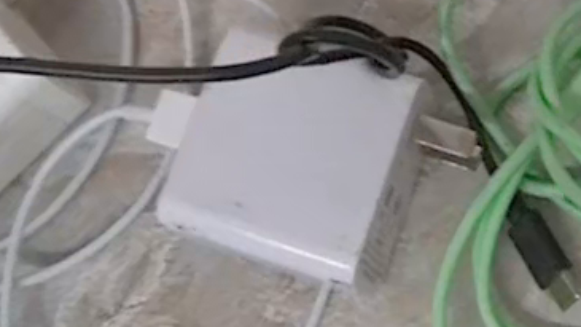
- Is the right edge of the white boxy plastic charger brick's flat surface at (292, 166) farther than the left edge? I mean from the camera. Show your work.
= Normal (right, down, forward): (-0.29, -0.24, -0.93)
Result: No.
